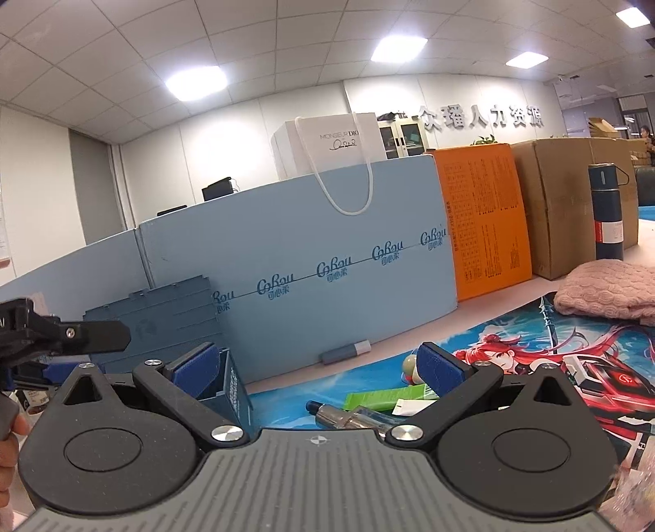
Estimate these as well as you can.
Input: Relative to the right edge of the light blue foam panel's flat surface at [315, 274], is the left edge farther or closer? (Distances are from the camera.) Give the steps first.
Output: Normal (right, down, forward): x=0.25, y=0.13, z=-0.96
Result: closer
